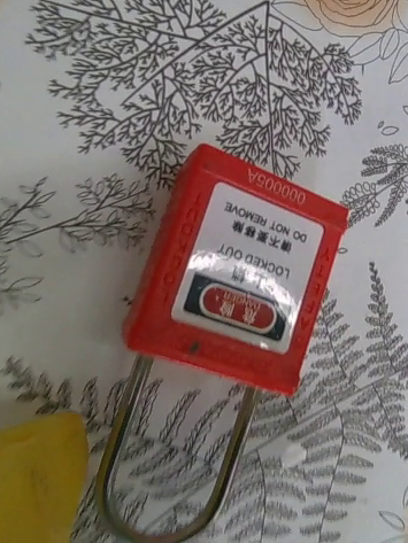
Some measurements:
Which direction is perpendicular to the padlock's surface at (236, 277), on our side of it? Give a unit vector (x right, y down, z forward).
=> (0.26, 0.02, -0.97)
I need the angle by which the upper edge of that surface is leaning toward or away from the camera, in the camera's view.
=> 2 deg toward the camera
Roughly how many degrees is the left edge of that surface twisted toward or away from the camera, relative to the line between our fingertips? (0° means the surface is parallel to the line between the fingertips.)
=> 21 deg toward the camera
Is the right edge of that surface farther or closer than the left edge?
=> farther
